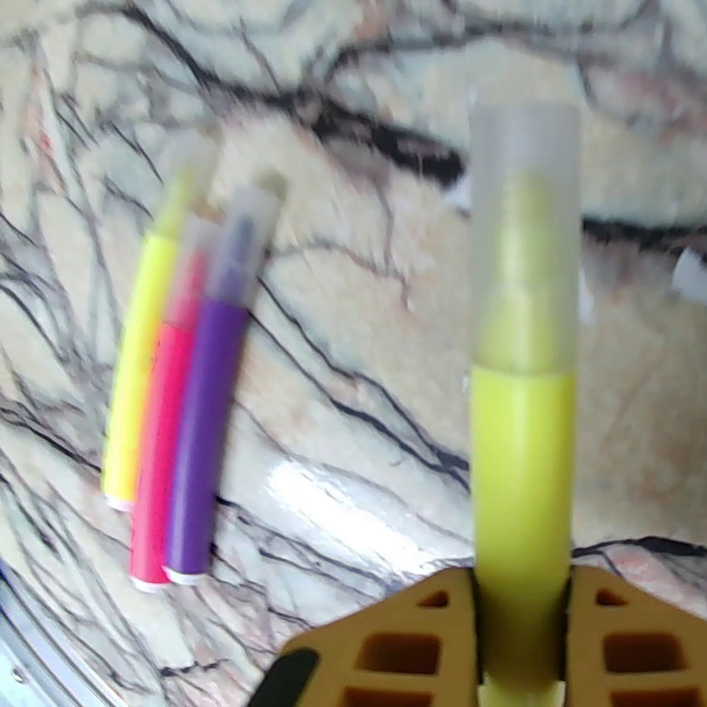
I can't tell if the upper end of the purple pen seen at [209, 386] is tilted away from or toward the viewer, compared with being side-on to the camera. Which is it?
toward
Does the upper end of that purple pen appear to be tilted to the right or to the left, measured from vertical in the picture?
right
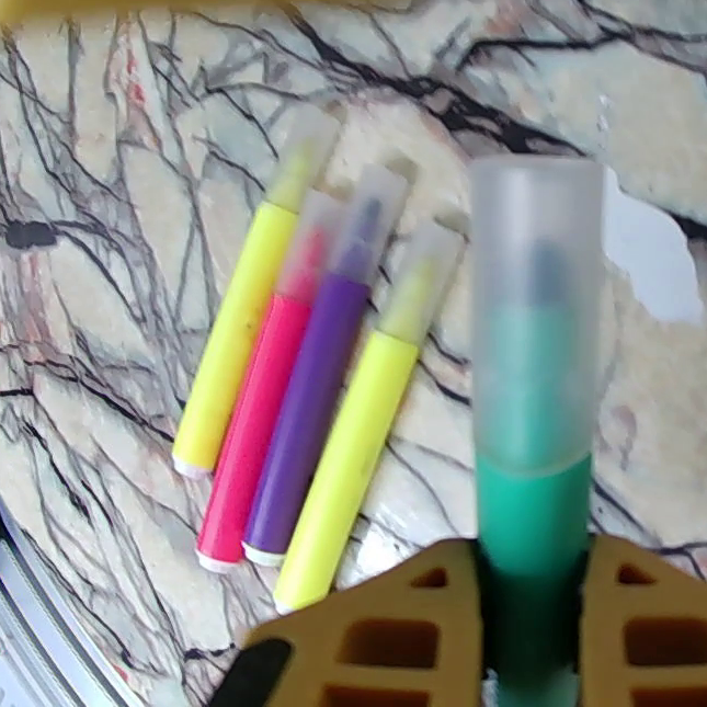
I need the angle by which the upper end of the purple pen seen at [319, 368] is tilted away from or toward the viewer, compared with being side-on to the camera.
toward by 4°
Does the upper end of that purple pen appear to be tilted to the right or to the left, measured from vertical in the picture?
right
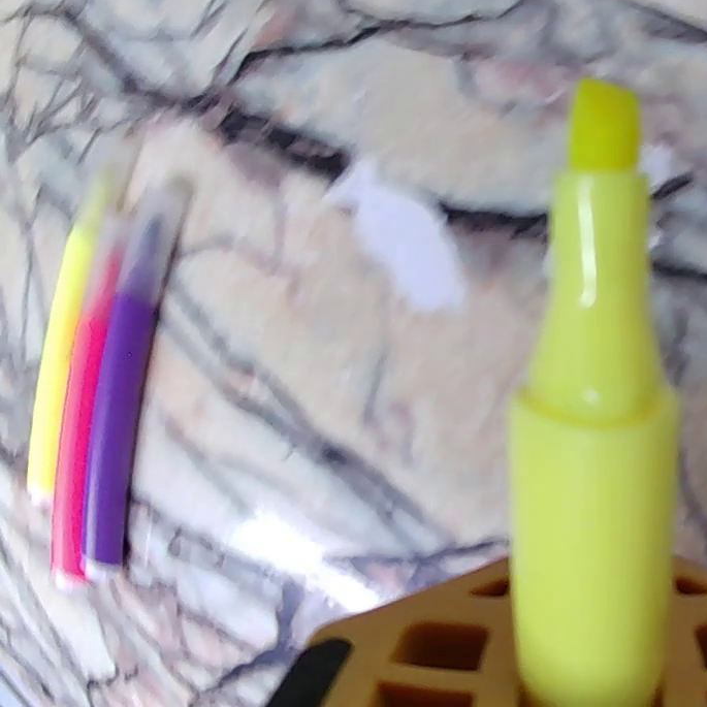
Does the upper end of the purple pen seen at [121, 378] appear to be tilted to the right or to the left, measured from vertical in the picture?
right
